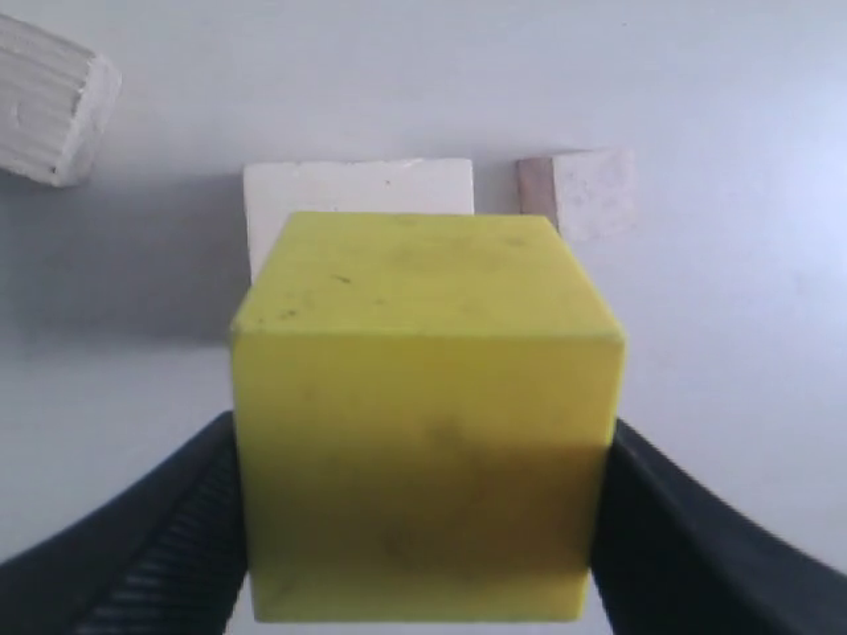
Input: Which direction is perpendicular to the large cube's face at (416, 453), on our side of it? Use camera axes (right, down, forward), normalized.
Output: [0.04, 0.42, -0.91]
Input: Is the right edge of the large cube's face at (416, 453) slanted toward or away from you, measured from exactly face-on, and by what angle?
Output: Away from me by 2°
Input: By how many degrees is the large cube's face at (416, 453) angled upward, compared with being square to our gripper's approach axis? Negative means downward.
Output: -2
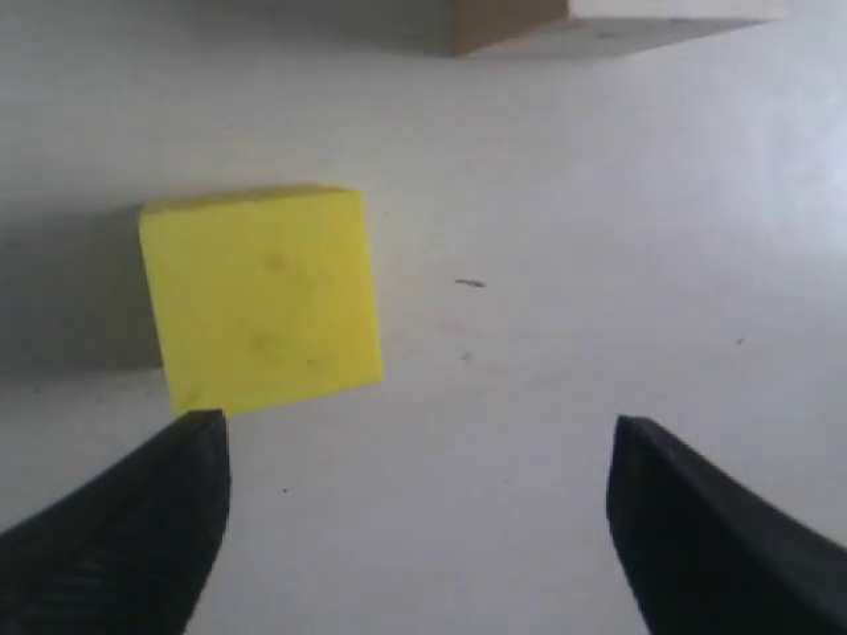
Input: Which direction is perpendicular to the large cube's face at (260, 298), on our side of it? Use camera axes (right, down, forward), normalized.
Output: [0.35, 0.19, -0.92]
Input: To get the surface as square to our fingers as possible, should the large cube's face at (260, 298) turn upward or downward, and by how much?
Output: Turn it downward by 11°
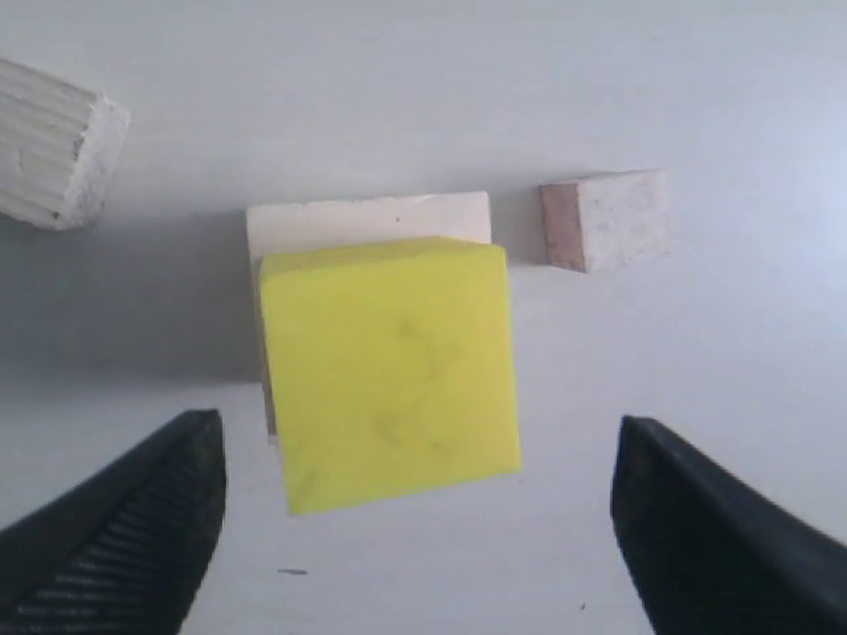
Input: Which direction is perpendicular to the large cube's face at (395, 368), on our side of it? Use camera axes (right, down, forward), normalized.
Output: [0.21, 0.16, -0.96]
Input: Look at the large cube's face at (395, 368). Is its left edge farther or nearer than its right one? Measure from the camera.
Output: Nearer
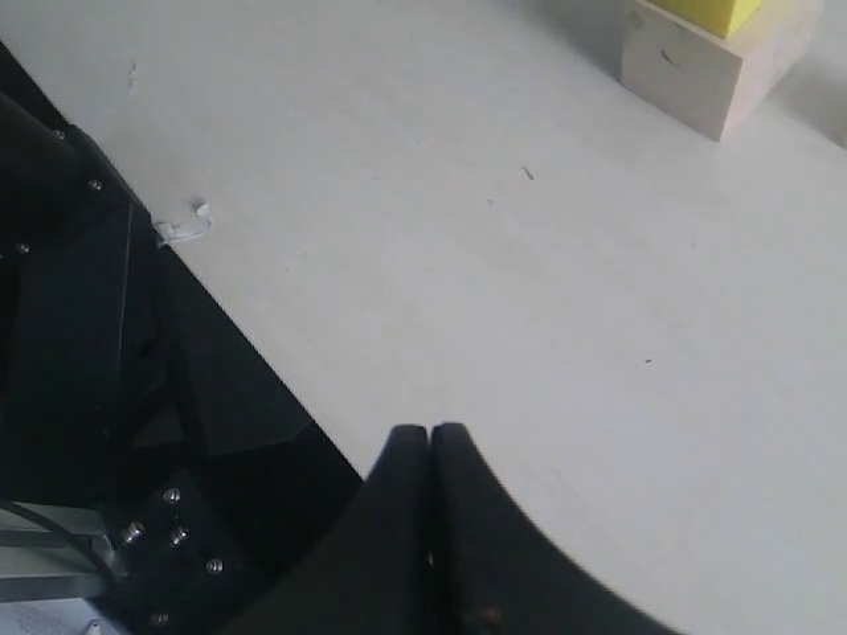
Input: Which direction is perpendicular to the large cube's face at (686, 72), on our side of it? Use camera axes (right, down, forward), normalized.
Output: [-0.72, 0.69, -0.08]
